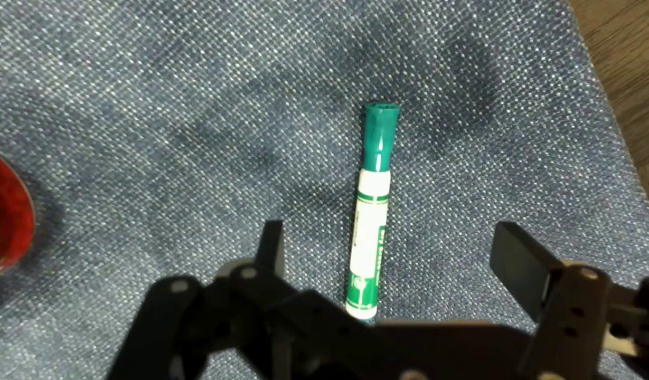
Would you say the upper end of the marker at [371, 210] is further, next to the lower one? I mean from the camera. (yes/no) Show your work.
Ends: upper [384, 103]; lower [359, 319]
Axis, lower to upper (right, down, forward): (0.06, -0.93, -0.37)
Result: No
